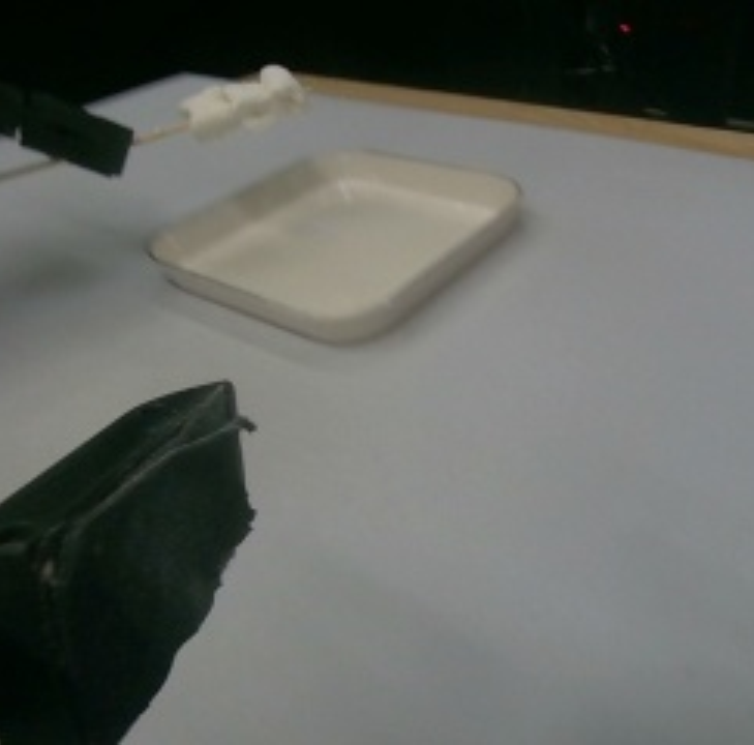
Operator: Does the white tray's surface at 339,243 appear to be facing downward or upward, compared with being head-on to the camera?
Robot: Up.
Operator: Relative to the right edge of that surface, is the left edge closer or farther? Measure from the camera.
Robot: Farther.
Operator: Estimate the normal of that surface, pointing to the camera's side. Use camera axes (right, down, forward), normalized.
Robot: [-0.18, -0.77, -0.61]
